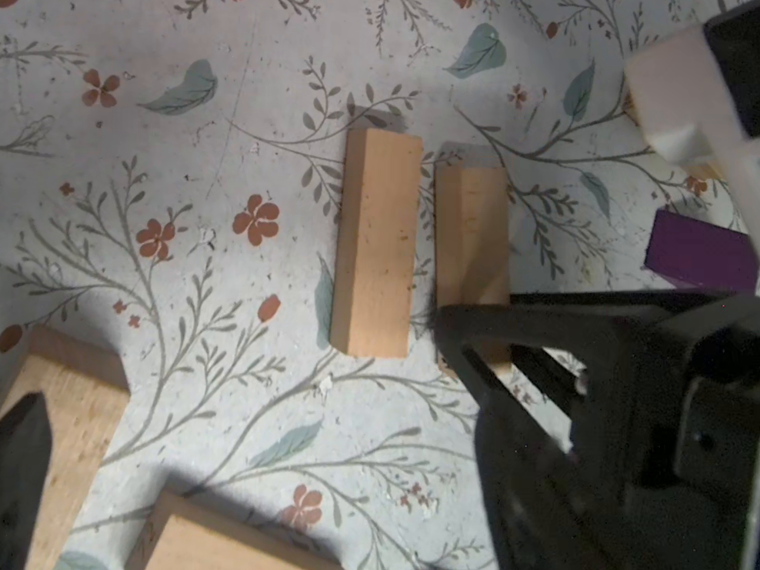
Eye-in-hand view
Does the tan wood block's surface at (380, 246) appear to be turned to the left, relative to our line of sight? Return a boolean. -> false
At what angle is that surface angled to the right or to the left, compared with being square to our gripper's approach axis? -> 22 degrees to the right
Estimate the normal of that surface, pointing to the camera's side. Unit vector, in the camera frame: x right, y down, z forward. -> [0.53, 0.16, -0.83]
